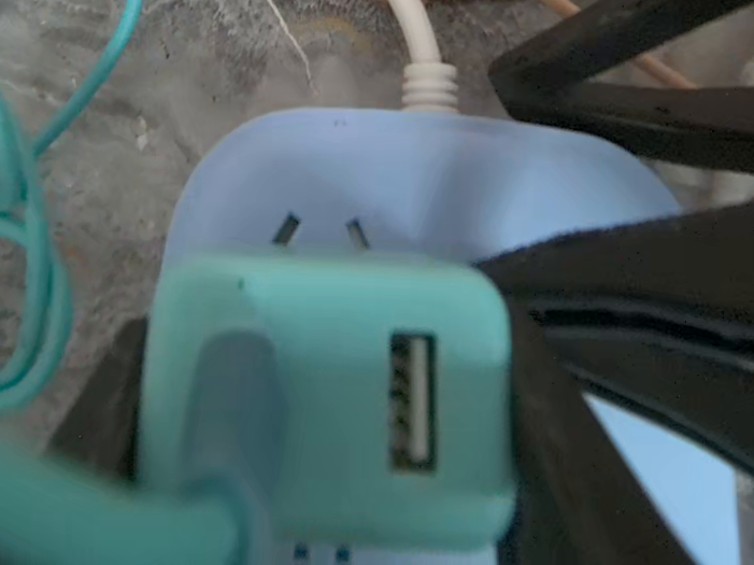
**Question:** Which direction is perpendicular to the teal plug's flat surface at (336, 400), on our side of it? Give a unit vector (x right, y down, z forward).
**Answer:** x=0.15, y=0.06, z=-0.99

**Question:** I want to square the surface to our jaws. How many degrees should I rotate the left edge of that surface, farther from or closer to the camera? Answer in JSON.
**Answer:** {"turn": "farther", "degrees": 4}

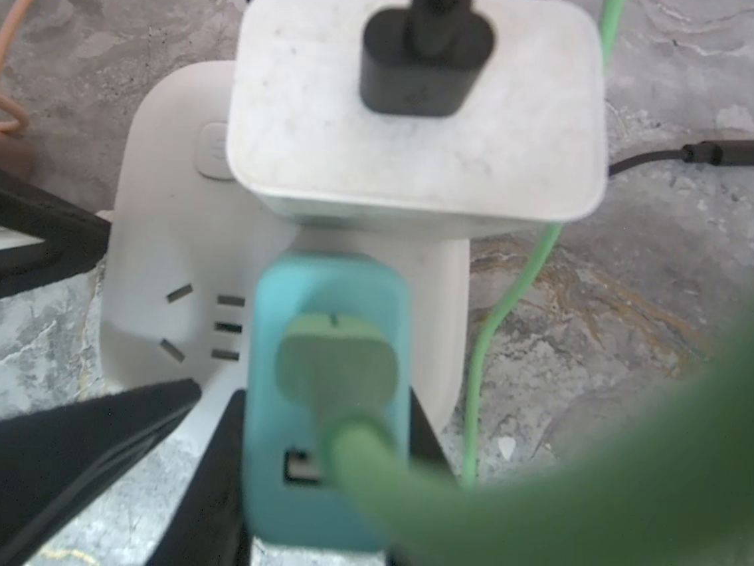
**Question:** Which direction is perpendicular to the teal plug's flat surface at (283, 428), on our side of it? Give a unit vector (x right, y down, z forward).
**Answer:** x=0.09, y=0.09, z=-0.99

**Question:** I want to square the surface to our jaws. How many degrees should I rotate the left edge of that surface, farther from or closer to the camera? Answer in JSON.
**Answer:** {"turn": "closer", "degrees": 4}

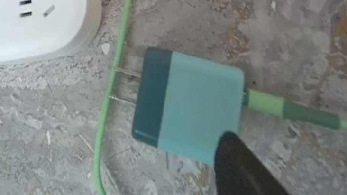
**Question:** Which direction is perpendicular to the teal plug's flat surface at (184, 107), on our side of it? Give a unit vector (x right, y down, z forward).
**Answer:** x=-0.10, y=0.05, z=-0.99

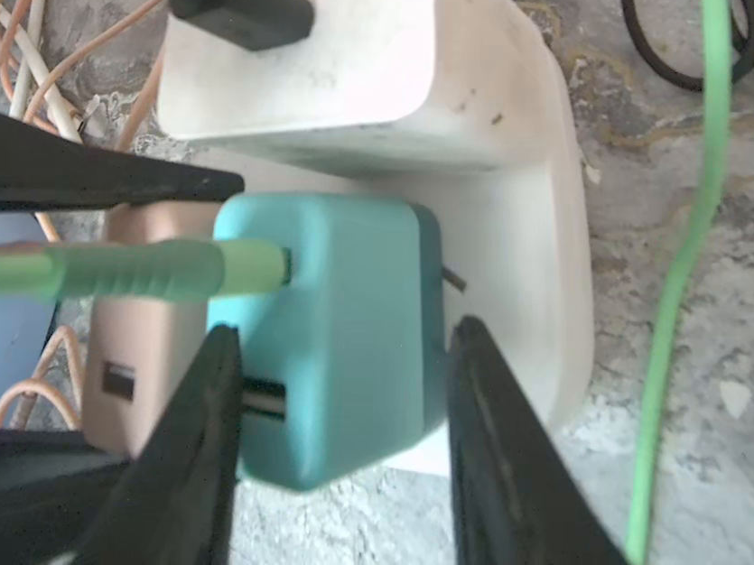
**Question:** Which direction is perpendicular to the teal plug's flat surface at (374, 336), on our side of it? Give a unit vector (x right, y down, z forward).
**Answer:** x=0.81, y=0.07, z=-0.59

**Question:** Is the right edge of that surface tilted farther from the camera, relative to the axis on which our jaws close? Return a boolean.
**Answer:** True

